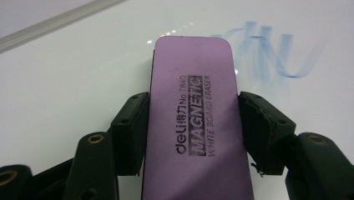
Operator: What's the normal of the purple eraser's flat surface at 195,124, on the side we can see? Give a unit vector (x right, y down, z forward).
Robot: [0.03, -0.42, -0.91]
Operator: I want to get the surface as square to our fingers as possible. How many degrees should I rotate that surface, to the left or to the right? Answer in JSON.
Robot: {"turn": "left", "degrees": 2}
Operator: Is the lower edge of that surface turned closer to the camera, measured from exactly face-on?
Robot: yes
